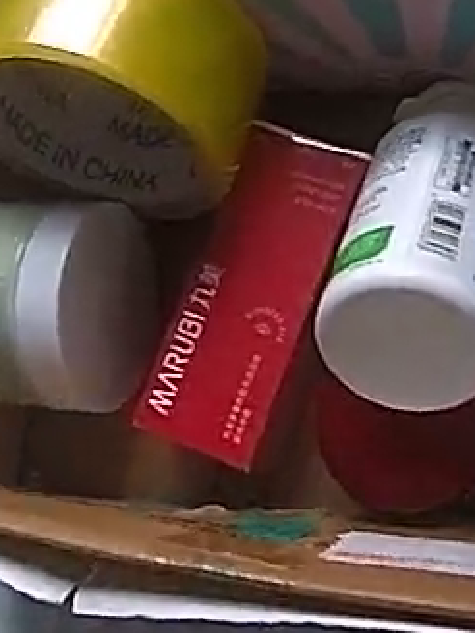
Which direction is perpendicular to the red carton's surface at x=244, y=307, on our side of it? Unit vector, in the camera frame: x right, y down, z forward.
x=-0.27, y=-0.19, z=-0.94
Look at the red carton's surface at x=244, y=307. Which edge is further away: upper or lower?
upper
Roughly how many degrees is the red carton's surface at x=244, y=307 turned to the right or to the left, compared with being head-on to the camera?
left by 16 degrees
